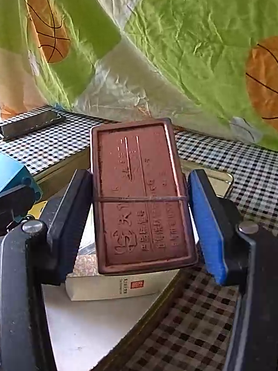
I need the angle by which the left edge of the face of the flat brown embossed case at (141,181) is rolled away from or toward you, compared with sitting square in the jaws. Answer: away from me by 4 degrees
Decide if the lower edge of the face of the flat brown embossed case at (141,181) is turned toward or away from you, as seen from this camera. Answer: toward me
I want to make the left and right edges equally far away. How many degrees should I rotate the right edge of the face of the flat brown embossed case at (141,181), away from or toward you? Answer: turn it away from me by 3 degrees
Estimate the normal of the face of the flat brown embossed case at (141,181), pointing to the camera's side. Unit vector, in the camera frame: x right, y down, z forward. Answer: x=-0.06, y=-0.29, z=-0.96
